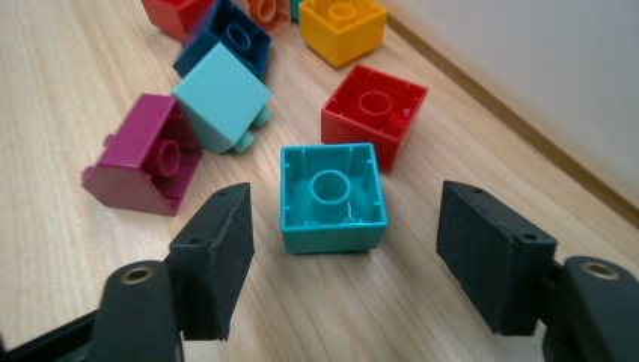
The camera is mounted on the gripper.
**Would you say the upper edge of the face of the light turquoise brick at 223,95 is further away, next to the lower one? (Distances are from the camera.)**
yes

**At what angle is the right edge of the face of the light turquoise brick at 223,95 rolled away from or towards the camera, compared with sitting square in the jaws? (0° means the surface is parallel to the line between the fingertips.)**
away from the camera by 39 degrees

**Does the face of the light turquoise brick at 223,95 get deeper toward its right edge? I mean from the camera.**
yes

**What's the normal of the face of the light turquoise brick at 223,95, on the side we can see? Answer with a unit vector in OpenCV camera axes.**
x=0.63, y=-0.15, z=-0.76

